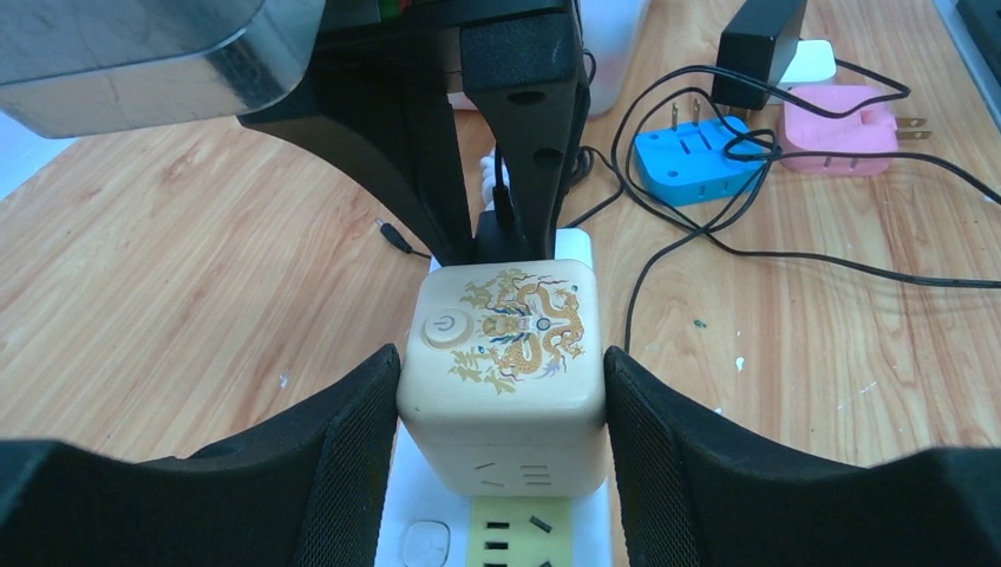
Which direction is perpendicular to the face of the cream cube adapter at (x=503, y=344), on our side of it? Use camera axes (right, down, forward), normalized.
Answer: x=-0.19, y=-0.63, z=-0.75
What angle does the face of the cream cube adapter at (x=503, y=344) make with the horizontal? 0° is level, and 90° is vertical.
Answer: 1 degree
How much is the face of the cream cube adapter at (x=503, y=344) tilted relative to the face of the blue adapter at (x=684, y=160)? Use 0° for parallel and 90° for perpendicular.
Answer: 1 degree
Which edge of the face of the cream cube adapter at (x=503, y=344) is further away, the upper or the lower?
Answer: Upper
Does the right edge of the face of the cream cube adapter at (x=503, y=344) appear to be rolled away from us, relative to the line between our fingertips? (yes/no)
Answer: No
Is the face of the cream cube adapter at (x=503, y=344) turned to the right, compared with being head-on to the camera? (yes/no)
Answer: No
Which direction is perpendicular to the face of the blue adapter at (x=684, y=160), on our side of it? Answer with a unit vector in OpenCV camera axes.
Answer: x=-0.18, y=-0.61, z=-0.77
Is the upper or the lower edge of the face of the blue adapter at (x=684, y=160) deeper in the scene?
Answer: Upper
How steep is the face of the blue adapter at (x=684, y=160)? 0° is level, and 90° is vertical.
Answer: 1 degree
